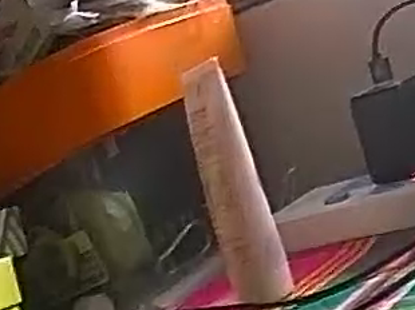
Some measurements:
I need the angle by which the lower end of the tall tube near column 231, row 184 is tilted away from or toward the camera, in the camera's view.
away by 3 degrees
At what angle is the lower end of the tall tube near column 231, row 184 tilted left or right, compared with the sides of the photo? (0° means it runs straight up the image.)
right by 16 degrees
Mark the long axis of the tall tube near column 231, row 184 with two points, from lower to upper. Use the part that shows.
column 268, row 306 and column 199, row 63
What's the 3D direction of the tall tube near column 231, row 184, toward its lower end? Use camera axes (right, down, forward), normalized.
x=0.33, y=0.95, z=0.01
